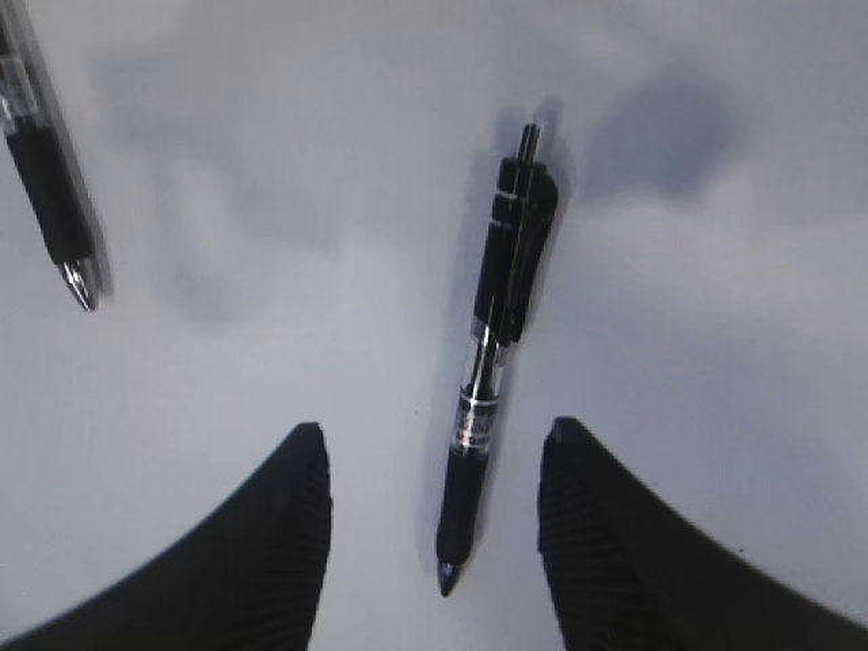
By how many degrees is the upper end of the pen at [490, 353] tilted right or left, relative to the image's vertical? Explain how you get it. Ends: upper [537, 124]; lower [440, 595]
Result: right by 12 degrees
